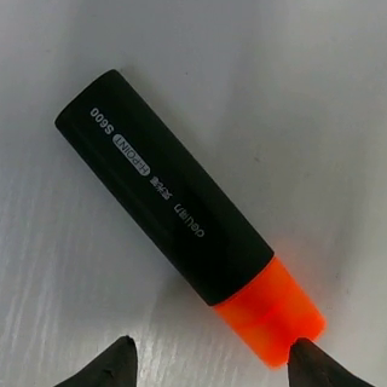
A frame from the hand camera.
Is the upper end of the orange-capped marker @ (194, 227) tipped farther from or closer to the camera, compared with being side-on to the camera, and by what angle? 7° closer
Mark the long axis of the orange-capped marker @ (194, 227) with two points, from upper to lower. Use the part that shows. (81, 93) and (300, 351)
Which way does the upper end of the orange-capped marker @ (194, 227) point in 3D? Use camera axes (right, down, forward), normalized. [-0.64, -0.76, -0.06]
